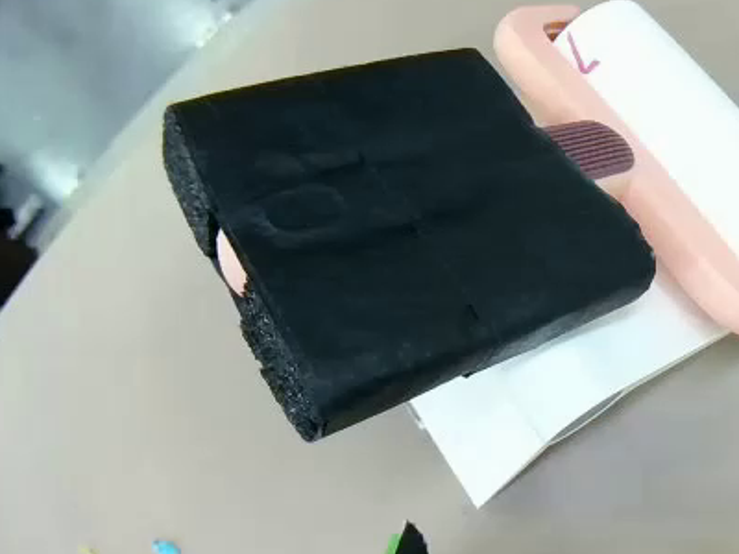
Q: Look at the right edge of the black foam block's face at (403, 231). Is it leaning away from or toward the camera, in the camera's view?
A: away
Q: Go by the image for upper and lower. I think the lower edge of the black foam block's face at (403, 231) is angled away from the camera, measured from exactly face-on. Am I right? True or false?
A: false
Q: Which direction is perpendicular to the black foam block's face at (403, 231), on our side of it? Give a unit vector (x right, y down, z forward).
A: x=0.14, y=-0.55, z=-0.82
